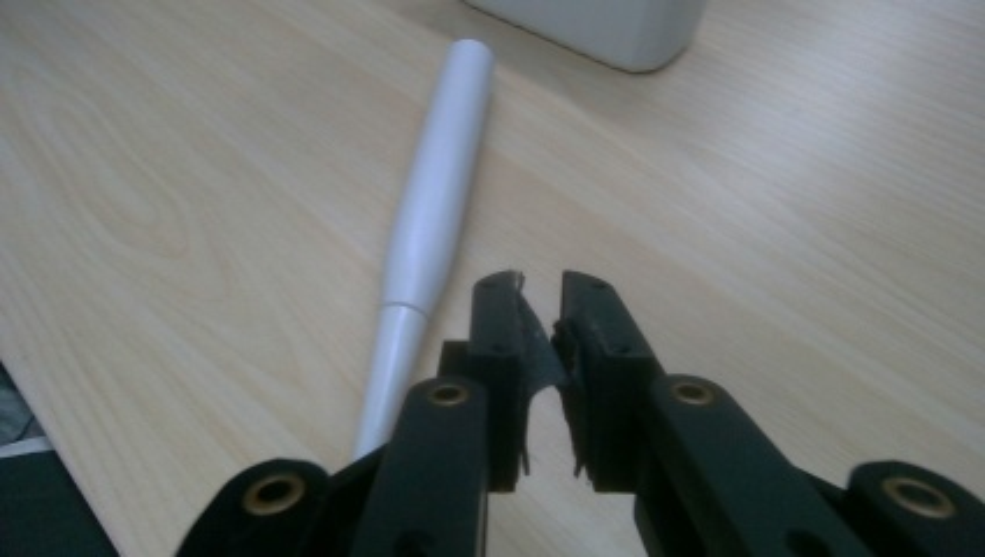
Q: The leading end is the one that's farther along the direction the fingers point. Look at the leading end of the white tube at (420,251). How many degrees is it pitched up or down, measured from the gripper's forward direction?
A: 41 degrees up.
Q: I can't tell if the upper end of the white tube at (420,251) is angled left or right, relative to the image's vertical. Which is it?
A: Right.
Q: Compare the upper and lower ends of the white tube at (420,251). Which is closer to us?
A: Lower.
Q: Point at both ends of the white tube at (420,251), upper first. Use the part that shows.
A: (472,40) and (371,458)
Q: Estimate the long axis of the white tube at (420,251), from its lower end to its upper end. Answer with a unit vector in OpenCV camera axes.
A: [0.12, -0.85, 0.52]
